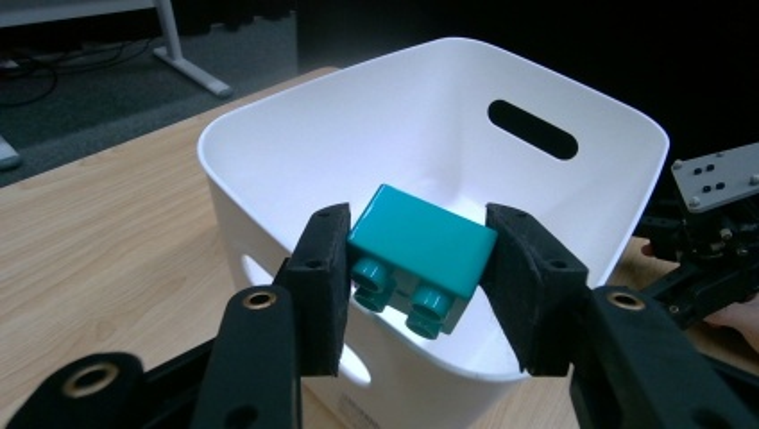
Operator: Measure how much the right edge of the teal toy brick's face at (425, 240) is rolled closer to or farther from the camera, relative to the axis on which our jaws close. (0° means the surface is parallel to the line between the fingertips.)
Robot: farther by 2°
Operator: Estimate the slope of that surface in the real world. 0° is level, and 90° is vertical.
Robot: 16°
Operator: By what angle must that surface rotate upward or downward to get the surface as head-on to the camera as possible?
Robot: turn it down by 27°
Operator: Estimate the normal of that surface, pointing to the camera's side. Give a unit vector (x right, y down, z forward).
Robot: [0.03, -0.50, -0.87]
